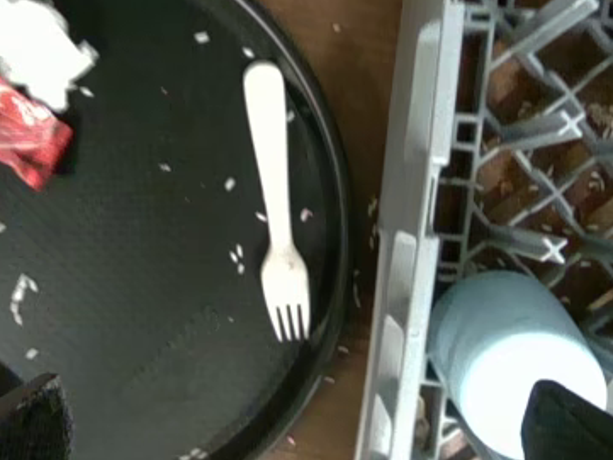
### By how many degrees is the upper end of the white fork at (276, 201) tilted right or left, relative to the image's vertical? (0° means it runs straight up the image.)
Left by 7 degrees

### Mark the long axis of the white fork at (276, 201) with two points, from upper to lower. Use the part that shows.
(259, 61) and (293, 340)

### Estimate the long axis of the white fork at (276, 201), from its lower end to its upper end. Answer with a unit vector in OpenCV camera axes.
[-0.12, -0.99, -0.02]

